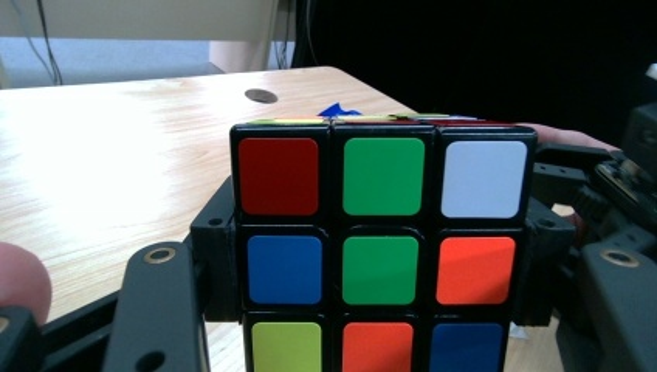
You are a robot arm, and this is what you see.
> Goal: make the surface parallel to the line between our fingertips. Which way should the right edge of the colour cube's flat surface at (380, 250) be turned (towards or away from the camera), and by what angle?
Turn it away from the camera by 3°
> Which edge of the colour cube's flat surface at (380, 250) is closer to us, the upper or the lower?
The upper edge
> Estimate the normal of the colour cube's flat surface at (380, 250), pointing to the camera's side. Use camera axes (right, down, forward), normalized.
(-0.05, 0.18, -0.98)
